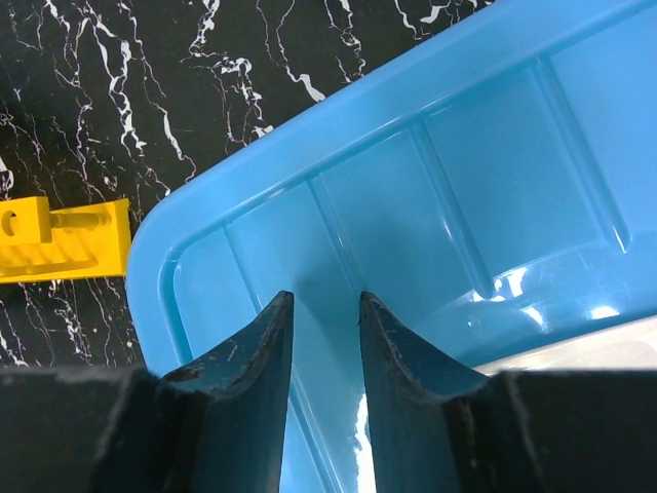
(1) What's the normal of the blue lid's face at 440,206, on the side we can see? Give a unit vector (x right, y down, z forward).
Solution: [-0.30, 0.11, -0.95]
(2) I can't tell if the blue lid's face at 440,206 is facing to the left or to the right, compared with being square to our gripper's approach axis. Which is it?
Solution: To the left.
